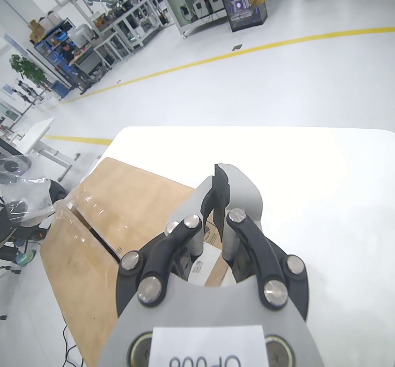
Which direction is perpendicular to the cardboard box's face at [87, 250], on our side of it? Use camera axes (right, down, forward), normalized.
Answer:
[-0.48, -0.45, -0.75]
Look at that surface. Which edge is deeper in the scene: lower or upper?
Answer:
The upper edge
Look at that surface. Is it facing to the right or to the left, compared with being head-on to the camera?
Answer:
To the left
